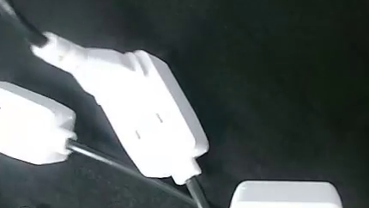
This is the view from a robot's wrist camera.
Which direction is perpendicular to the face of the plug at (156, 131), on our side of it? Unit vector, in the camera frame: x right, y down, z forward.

(-0.20, 0.08, -0.98)

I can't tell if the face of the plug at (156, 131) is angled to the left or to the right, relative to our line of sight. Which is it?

To the left.

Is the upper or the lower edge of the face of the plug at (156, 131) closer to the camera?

The upper edge.

